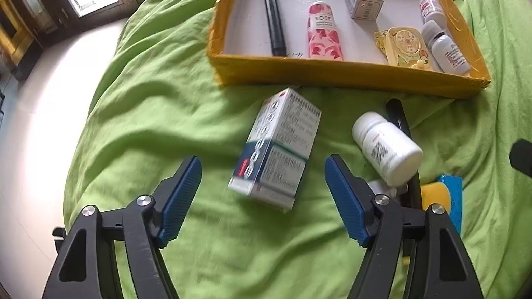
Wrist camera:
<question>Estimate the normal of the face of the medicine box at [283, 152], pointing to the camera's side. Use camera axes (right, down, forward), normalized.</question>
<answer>(0.49, -0.04, -0.87)</answer>
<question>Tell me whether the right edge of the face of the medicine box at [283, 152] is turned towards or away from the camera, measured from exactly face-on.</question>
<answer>away from the camera</answer>
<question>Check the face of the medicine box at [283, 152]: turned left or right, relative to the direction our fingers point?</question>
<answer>right</answer>
